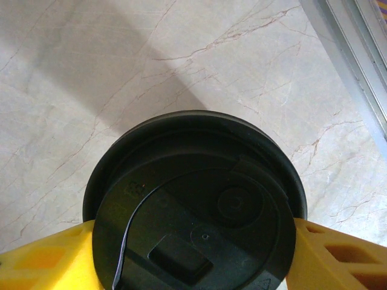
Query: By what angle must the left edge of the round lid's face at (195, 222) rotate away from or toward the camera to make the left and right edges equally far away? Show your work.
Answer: Normal (right, down, forward): x=0.04, y=0.20, z=-0.98
Result: Turn it 3° away from the camera.
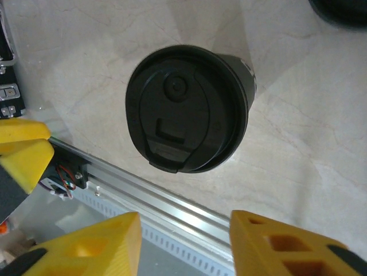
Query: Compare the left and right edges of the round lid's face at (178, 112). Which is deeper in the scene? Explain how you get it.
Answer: Normal (right, down, forward): x=-0.38, y=0.33, z=-0.86
Result: Left.
